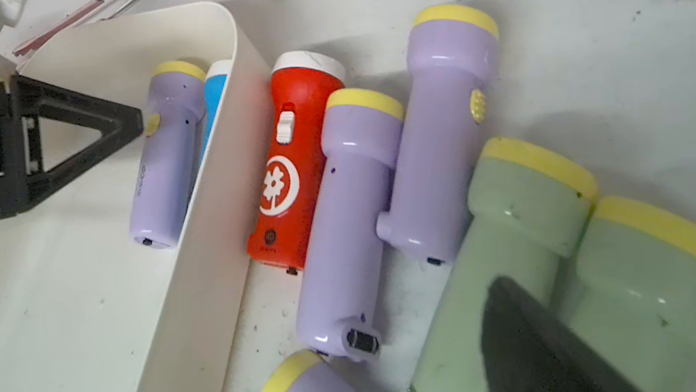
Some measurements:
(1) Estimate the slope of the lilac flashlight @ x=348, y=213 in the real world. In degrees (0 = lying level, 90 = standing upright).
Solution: 5 degrees
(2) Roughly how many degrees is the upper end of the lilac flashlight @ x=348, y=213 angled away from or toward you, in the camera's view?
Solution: Away from me by 10 degrees
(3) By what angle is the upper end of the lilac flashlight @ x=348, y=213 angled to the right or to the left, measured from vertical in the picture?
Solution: To the right by 8 degrees
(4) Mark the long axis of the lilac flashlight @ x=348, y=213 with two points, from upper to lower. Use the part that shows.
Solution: x=365, y=89 and x=328, y=354
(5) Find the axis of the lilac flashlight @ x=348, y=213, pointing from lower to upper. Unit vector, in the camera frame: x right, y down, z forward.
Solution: (0.18, -0.97, 0.19)
